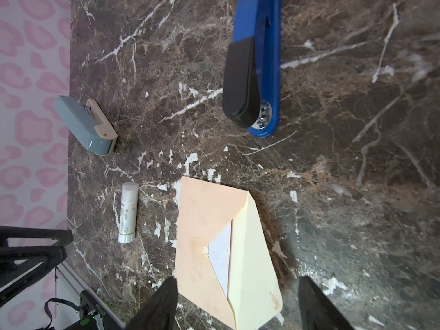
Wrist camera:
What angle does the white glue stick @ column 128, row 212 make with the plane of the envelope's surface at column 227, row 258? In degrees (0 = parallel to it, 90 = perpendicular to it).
0 degrees
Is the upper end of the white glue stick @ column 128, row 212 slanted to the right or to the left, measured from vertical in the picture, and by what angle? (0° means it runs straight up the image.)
right by 3 degrees
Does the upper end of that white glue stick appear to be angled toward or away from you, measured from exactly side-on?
toward
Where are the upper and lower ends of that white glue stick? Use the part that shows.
column 130, row 182 and column 126, row 243
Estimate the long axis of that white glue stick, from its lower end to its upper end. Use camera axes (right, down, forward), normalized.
[0.11, -0.99, -0.12]
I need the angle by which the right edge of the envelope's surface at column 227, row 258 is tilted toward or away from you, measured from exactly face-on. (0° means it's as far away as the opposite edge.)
toward by 38 degrees
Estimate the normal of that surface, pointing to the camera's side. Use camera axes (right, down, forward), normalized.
[-0.60, 0.02, -0.80]
